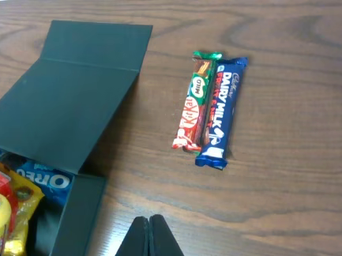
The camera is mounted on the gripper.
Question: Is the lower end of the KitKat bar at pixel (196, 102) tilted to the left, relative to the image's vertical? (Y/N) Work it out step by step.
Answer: Ends: lower (185, 150); upper (207, 51)
Result: Y

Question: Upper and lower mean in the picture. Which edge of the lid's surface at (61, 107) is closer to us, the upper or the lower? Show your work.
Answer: Normal (right, down, forward): [-0.10, -0.63, -0.77]
Result: the lower edge

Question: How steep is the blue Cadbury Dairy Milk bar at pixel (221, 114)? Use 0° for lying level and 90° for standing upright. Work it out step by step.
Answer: Ends: lower (211, 168); upper (232, 56)
Axis, upper to lower (right, down, forward): [-0.21, 0.96, -0.20]
Up: [-0.23, -0.23, -0.94]
Result: 1 degree

